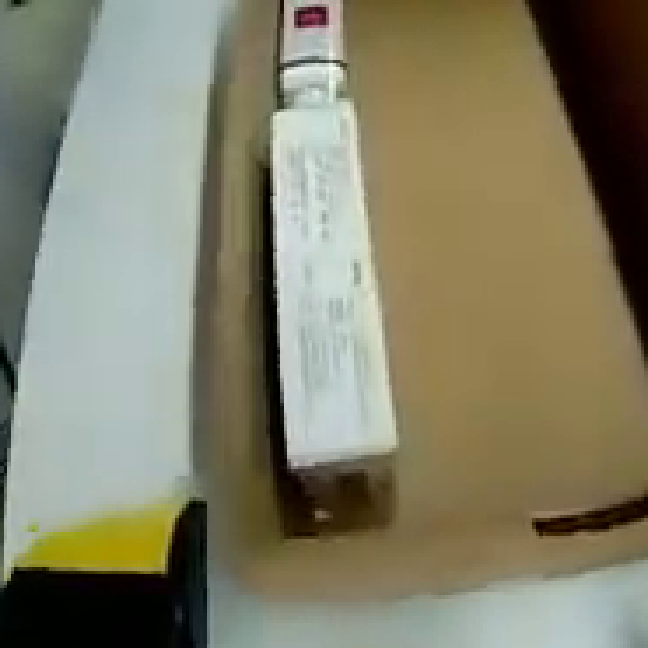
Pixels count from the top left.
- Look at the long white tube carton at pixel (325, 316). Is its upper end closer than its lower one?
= no
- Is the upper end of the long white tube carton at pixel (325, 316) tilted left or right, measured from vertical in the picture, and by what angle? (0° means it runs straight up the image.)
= left by 5°
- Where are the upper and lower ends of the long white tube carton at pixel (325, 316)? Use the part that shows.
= (309, 103) and (348, 526)
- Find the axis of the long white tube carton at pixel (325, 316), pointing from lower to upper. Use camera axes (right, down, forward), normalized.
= x=-0.08, y=-0.89, z=0.44
